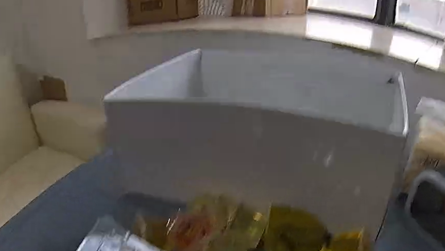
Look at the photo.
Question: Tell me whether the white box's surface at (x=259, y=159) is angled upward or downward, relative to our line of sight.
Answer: Downward

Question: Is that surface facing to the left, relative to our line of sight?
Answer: Yes

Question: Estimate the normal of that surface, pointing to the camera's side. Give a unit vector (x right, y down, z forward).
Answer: x=-0.42, y=0.39, z=-0.82

